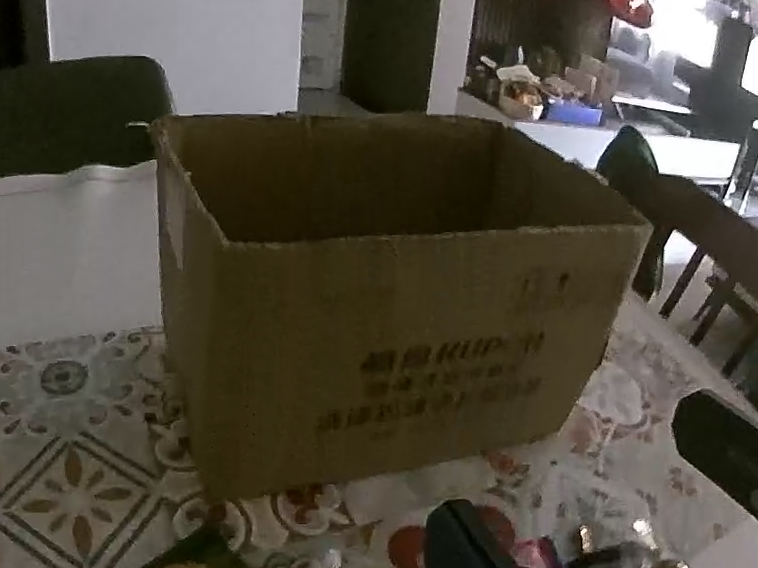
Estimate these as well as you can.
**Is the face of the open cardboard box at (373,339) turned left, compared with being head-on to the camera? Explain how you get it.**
Normal (right, down, forward): [0.40, 0.56, -0.72]
Result: no

